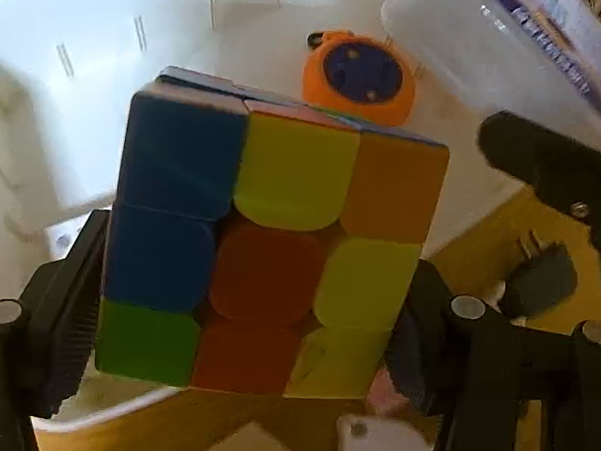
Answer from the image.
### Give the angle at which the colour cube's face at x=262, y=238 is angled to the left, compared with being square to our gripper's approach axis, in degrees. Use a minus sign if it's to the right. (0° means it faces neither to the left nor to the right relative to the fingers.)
-1

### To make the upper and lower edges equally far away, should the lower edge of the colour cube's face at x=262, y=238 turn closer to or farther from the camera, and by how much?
turn it closer to the camera by 25 degrees

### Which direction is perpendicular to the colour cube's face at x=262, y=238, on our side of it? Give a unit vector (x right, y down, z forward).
[0.17, 0.39, -0.91]

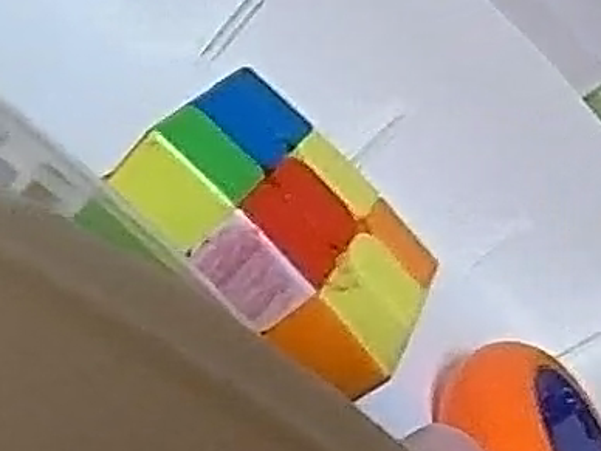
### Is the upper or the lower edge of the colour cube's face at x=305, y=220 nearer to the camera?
lower

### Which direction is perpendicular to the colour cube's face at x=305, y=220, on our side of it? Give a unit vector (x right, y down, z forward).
[0.67, -0.59, -0.46]

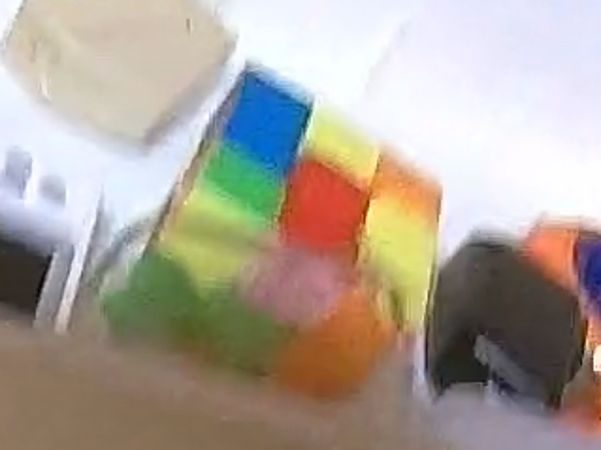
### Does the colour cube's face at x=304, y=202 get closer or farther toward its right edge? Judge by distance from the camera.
farther

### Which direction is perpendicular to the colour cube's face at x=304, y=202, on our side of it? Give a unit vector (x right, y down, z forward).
[0.42, -0.65, -0.63]

